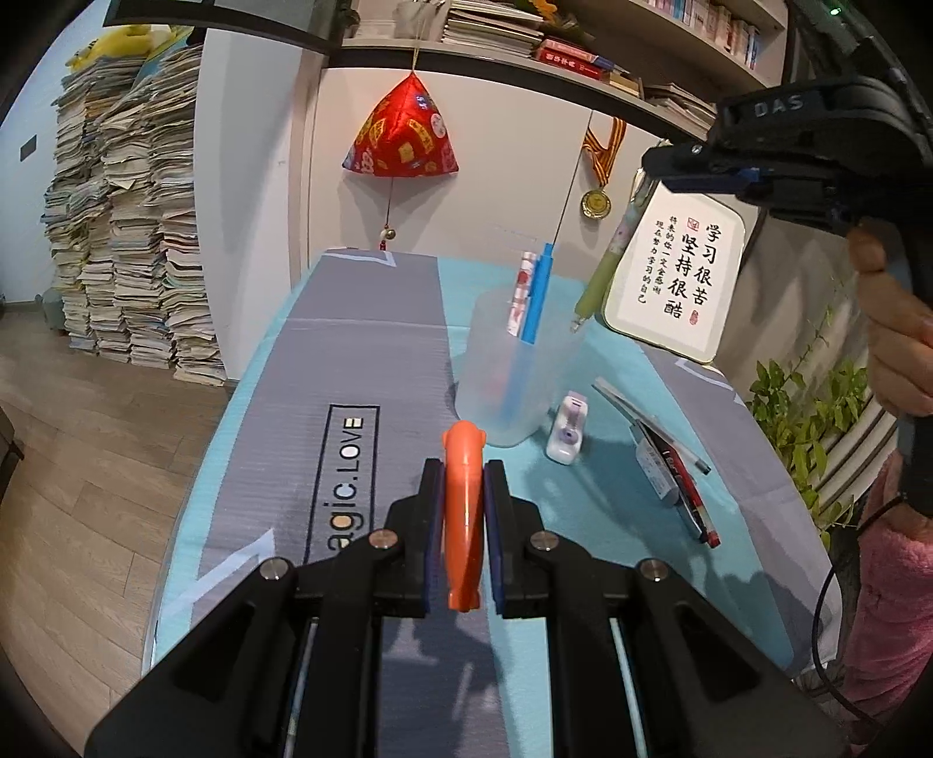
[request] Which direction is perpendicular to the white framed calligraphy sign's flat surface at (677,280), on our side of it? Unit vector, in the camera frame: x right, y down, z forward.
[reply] x=-0.12, y=0.23, z=-0.97
